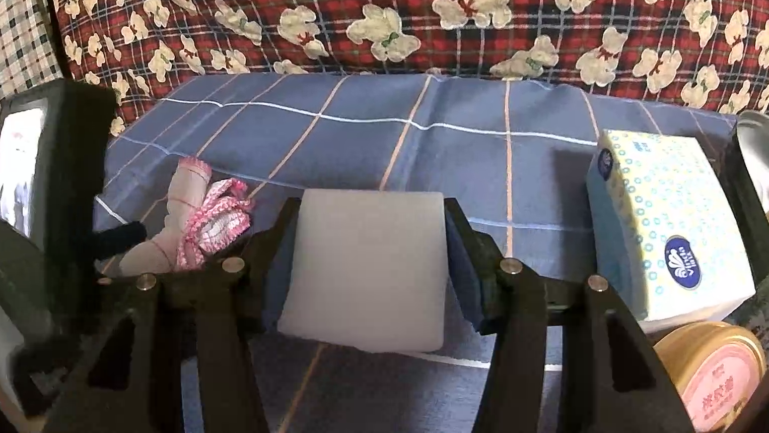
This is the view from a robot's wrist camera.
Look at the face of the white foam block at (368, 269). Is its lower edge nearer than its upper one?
Yes.
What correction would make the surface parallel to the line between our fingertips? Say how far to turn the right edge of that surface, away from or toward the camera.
Turn it 7° away from the camera.
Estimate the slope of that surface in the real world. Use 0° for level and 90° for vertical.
18°.
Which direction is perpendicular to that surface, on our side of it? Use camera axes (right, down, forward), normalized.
[-0.08, -0.33, -0.94]
